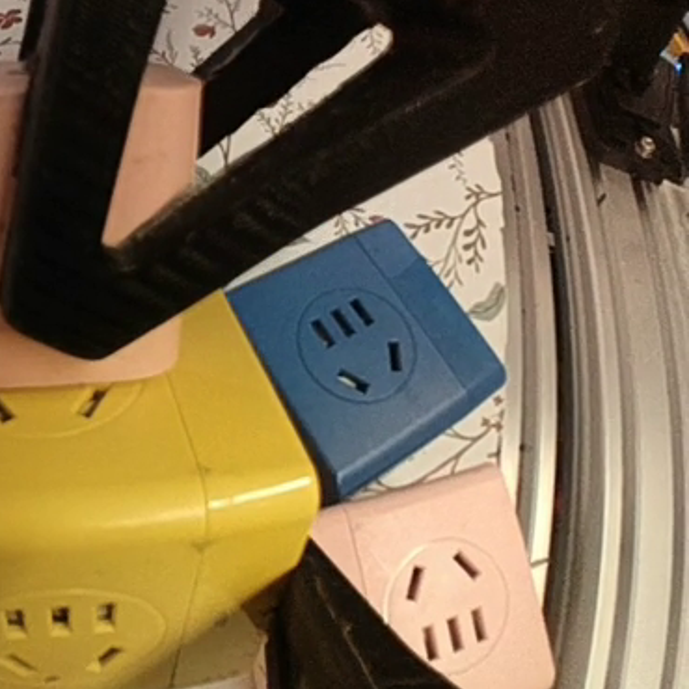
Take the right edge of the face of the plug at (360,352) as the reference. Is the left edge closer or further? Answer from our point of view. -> Closer.
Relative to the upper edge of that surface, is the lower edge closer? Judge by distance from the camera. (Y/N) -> Y
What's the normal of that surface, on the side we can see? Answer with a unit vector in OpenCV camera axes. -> (0.29, -0.42, -0.86)
